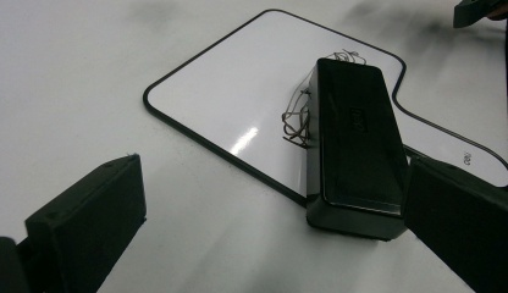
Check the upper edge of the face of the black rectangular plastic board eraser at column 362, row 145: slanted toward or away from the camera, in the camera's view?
Away.
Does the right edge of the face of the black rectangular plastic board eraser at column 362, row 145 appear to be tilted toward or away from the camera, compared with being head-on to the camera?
Away.
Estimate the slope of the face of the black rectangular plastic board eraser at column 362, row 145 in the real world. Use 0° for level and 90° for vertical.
0°.
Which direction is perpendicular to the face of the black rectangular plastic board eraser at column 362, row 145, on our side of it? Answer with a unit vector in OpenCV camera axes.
(0.12, -0.61, -0.78)
